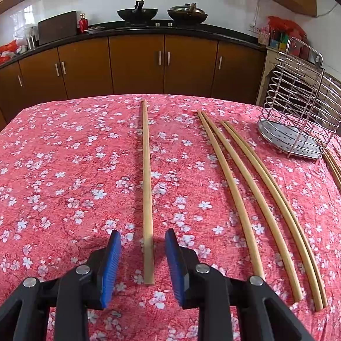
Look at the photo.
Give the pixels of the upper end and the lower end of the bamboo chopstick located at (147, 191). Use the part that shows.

(144, 99) and (149, 284)

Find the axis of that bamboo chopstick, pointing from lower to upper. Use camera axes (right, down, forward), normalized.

[-0.10, -0.71, 0.69]

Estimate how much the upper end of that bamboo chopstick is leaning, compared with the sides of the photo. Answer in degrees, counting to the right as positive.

-1

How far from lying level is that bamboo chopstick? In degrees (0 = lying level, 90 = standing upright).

0°

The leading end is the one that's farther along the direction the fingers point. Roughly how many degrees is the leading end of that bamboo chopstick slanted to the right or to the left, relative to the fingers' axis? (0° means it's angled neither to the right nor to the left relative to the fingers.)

0°

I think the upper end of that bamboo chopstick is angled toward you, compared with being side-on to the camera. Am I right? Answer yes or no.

No

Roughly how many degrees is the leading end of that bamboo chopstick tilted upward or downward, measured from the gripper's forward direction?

Upward by 36°

